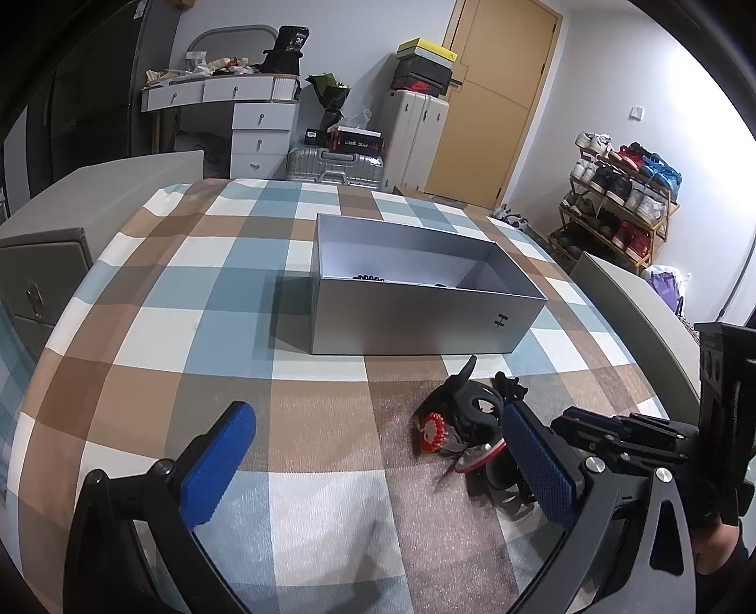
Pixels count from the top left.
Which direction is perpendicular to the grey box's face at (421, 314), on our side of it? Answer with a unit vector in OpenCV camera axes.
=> (0.19, 0.64, -0.74)
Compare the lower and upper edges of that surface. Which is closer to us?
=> the upper edge
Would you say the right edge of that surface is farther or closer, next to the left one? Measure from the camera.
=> farther
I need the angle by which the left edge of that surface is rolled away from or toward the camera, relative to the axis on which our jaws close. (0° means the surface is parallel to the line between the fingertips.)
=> toward the camera by 11 degrees
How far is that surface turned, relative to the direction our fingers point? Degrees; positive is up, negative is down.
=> -28
